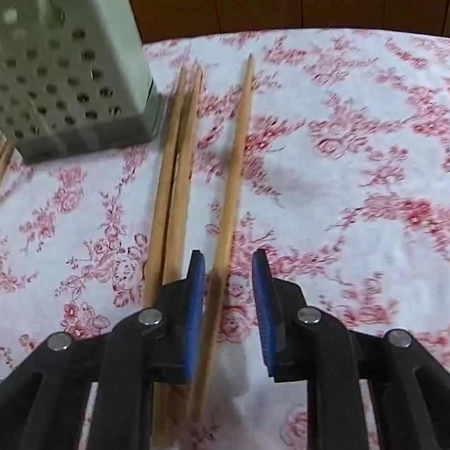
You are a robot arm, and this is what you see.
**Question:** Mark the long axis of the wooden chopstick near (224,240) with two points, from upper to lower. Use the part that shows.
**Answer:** (252,55) and (195,422)

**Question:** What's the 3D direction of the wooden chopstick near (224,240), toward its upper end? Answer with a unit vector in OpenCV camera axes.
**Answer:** [0.14, -0.87, 0.48]

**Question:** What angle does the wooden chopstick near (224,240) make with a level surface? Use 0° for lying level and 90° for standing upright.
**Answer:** 1 deg

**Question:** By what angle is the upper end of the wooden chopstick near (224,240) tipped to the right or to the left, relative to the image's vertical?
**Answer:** right by 9 deg

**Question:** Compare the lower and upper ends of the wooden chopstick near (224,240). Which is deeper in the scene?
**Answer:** upper

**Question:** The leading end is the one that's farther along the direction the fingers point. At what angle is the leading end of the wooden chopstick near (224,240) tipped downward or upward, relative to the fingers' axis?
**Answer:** up by 39 deg

